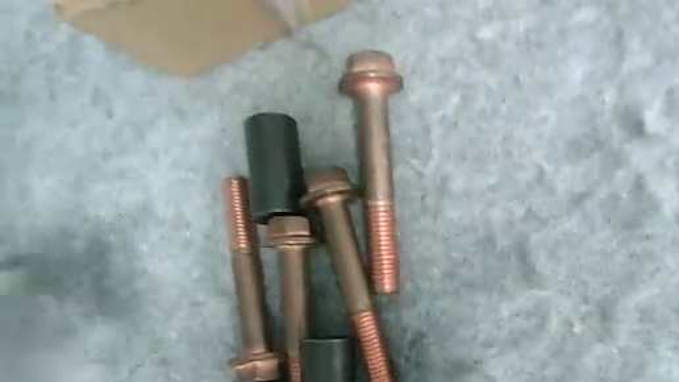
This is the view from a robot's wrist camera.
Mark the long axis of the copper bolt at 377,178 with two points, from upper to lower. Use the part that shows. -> 367,51 and 386,293
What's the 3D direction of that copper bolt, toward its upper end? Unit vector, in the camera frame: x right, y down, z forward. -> x=-0.07, y=-0.99, z=0.15
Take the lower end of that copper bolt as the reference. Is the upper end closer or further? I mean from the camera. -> further
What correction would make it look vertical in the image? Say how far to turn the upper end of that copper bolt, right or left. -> turn it 5 deg right
